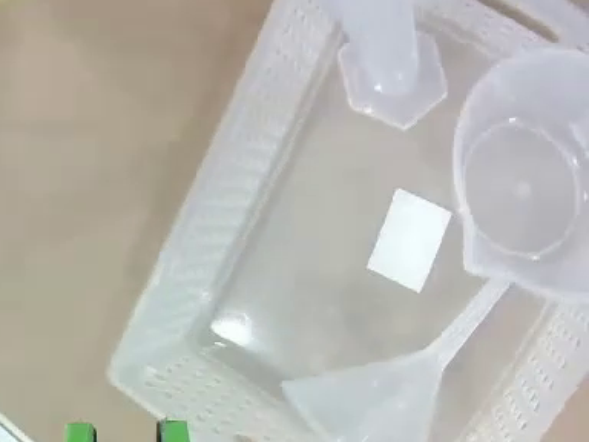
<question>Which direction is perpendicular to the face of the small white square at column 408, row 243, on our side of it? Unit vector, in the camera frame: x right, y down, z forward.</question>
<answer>(-0.22, 0.01, -0.98)</answer>
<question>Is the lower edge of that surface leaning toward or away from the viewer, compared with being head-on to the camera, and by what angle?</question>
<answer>Away by 3°.</answer>
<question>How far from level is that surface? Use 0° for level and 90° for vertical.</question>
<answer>0°.</answer>
